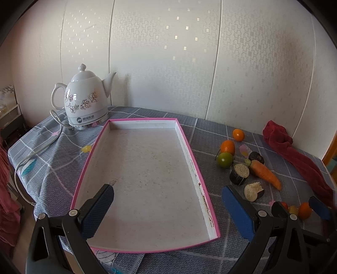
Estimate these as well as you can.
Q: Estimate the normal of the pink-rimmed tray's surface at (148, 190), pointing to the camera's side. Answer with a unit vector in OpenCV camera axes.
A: [0.08, -0.83, -0.55]
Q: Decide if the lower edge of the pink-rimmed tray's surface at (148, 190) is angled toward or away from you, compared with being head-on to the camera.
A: Toward
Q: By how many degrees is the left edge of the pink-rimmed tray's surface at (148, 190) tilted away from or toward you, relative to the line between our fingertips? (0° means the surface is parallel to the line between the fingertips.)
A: Toward by 3°
